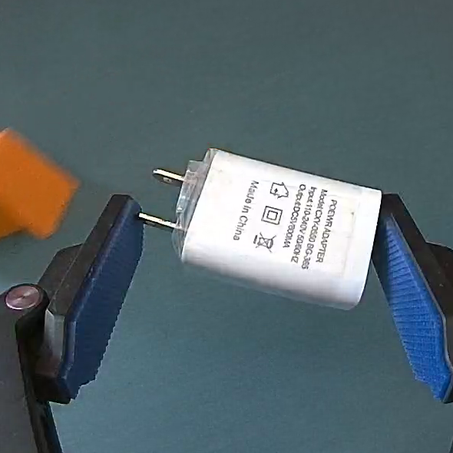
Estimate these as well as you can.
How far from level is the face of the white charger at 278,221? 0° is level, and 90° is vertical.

9 degrees

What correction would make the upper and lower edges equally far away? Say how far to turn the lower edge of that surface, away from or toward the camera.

turn it away from the camera by 17 degrees

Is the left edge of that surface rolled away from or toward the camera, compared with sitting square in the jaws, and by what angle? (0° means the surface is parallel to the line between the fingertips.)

0 degrees

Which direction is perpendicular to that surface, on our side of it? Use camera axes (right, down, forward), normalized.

[-0.05, -0.28, -0.96]

